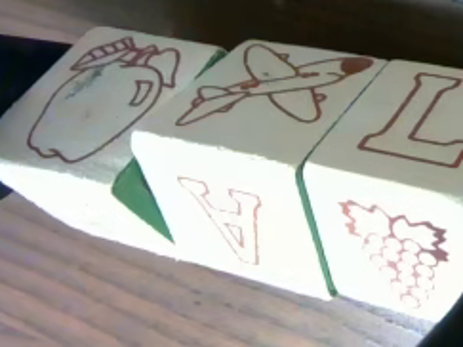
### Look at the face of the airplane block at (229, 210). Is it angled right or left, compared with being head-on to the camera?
left

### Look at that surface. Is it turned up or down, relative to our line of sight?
down

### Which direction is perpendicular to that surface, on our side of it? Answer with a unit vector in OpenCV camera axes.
[-0.55, 0.65, -0.53]

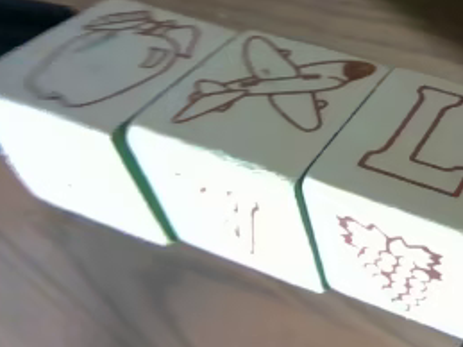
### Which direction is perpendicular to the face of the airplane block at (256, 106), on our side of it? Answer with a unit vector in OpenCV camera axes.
[-0.26, -0.67, -0.69]

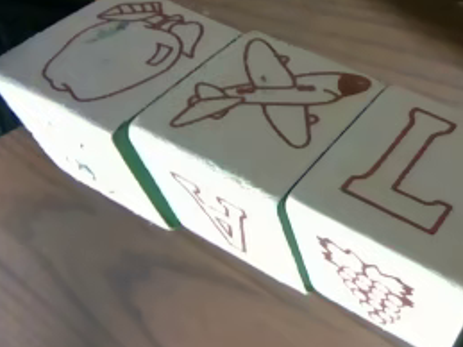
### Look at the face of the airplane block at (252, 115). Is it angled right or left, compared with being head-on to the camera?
left

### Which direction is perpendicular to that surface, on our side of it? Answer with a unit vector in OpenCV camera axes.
[-0.32, -0.57, -0.76]

